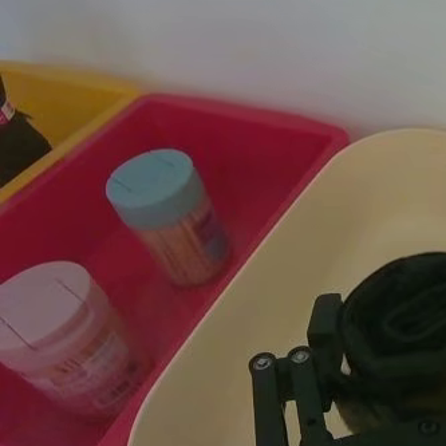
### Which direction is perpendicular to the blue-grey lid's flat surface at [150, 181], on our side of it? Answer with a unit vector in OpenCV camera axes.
[-0.31, -0.65, -0.70]

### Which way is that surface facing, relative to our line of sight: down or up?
Up.

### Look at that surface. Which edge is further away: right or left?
The left edge.

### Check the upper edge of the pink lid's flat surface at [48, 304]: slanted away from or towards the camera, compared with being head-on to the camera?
Away from the camera.

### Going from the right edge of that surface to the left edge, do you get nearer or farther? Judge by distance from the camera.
Farther.

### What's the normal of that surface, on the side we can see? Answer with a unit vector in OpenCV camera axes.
[-0.27, -0.66, -0.70]

